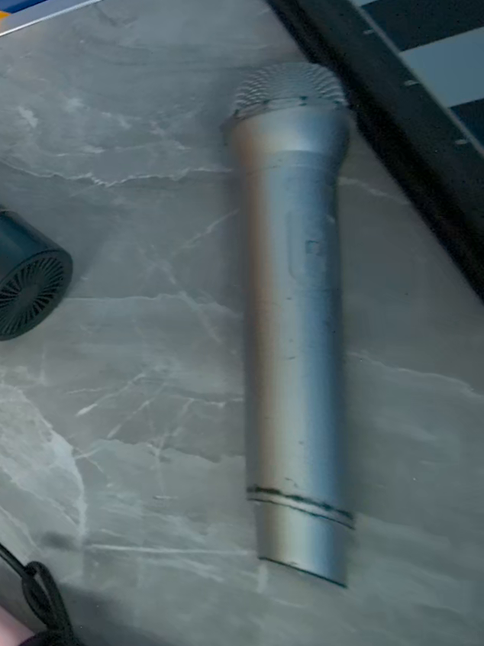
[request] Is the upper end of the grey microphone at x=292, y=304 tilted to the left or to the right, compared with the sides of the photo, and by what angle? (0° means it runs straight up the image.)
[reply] to the left by 2°
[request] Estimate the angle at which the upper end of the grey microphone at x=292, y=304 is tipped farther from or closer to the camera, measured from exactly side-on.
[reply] farther from the camera by 21°
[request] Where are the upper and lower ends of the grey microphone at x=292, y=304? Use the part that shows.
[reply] x=285, y=62 and x=300, y=571
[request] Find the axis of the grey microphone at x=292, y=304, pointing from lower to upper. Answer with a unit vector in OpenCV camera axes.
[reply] (0.07, -0.95, 0.31)
